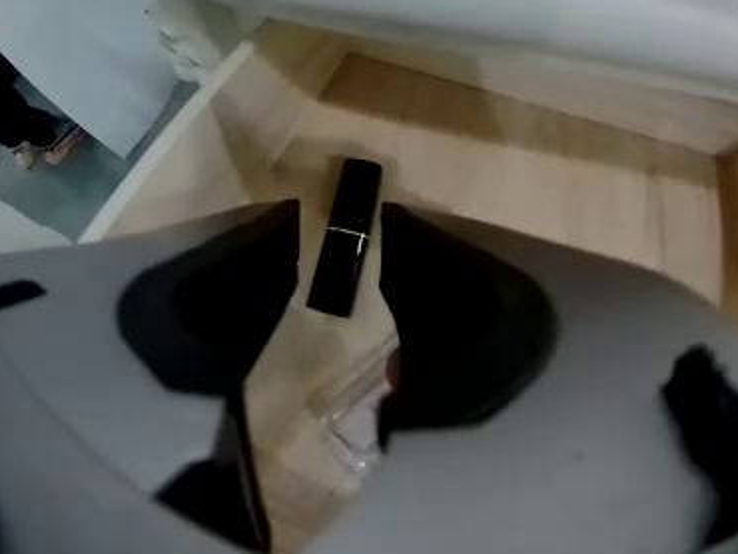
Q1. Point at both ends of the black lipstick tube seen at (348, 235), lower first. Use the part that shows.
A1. (325, 312) and (367, 161)

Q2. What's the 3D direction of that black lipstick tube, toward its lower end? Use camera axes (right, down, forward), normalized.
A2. (-0.25, 0.97, 0.04)

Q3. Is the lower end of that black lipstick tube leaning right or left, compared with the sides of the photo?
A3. Left

